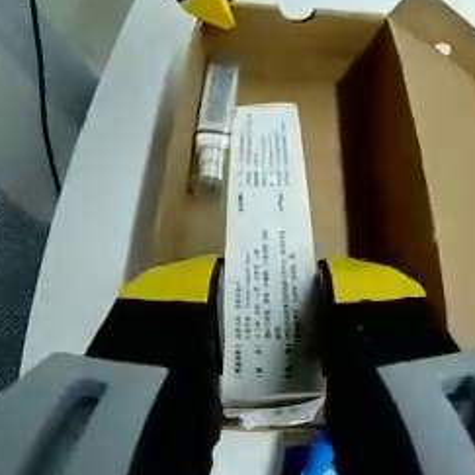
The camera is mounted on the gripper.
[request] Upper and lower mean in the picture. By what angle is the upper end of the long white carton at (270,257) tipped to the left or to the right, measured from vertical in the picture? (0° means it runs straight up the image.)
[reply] 0 degrees
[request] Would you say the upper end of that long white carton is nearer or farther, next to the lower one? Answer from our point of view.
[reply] Farther
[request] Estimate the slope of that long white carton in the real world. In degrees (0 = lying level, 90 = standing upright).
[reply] 11 degrees
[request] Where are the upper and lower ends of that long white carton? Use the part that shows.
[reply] (270,105) and (271,408)
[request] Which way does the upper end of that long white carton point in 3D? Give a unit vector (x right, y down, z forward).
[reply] (0.05, -0.87, 0.49)
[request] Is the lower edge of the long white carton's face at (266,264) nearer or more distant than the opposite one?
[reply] Nearer
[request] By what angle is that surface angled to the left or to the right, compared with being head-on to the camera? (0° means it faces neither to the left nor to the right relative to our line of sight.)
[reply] 1 degree to the left
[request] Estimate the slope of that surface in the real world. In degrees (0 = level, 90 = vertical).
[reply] 12 degrees
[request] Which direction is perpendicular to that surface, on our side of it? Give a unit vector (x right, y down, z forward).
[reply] (-0.06, -0.49, -0.87)
